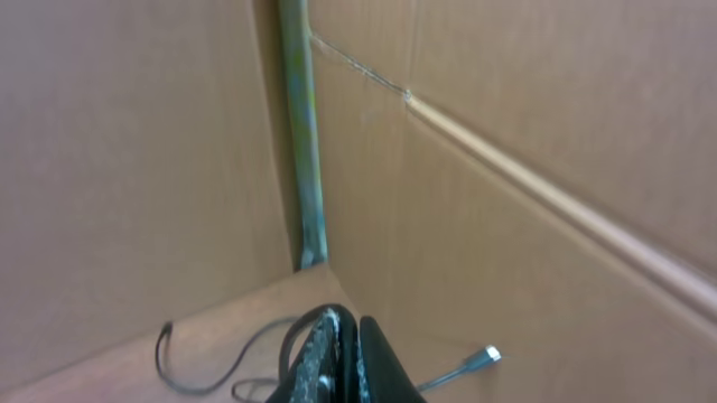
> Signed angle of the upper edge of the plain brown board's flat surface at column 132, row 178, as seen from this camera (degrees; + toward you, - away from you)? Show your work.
Normal (right, down, forward): (0.48, 0.57, -0.67)
Result: 32
